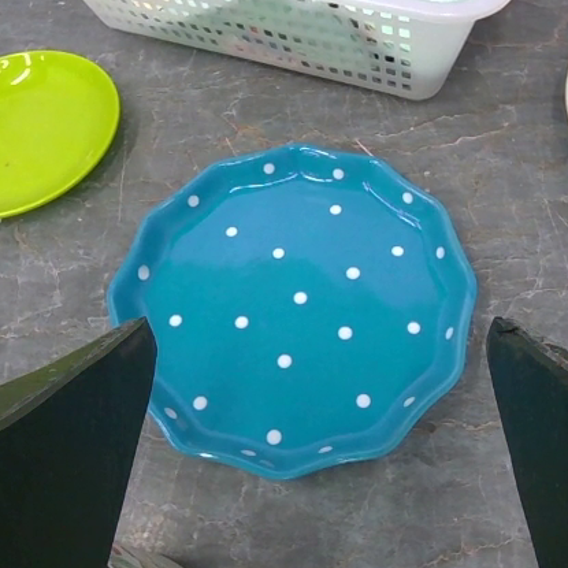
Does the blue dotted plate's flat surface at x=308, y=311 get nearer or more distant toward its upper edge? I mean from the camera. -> More distant
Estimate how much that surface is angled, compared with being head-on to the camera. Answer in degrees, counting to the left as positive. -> 6
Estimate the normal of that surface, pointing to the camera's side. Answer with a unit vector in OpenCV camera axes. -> [-0.13, -0.46, -0.88]
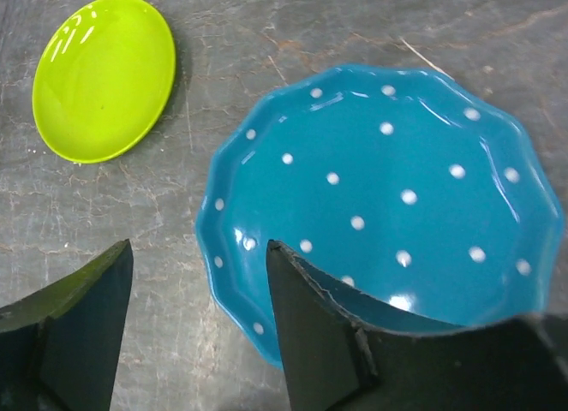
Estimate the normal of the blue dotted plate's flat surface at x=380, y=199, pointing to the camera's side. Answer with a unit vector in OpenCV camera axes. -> [-0.18, -0.12, -0.98]
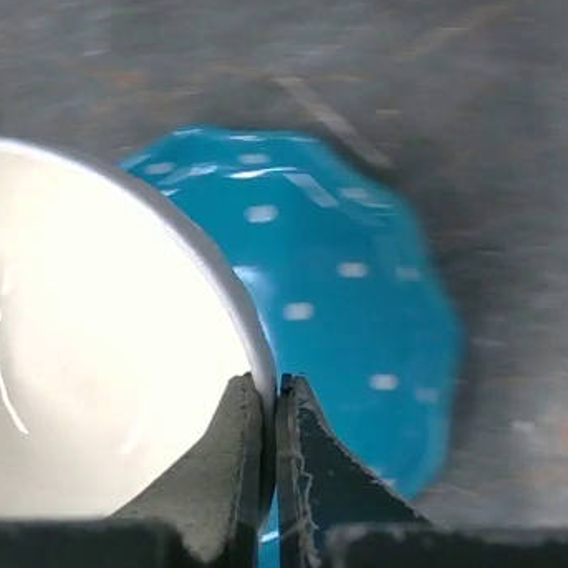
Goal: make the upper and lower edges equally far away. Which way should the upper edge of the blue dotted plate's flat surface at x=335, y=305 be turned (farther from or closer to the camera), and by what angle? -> Turn it farther from the camera by 3 degrees
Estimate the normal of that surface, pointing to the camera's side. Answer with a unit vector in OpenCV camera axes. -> [-0.31, 0.02, -0.95]
